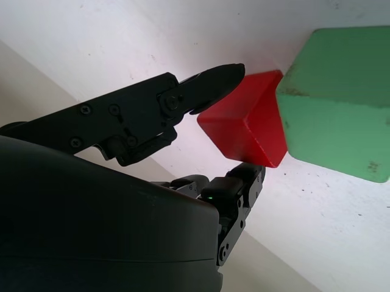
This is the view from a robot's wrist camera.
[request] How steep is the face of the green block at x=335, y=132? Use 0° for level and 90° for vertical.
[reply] 1°
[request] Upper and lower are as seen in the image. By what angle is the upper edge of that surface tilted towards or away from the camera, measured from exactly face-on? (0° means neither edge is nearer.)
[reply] towards the camera by 49°
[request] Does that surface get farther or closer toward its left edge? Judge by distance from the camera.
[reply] farther
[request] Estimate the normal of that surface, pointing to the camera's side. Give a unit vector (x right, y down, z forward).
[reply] x=-0.59, y=0.74, z=-0.32
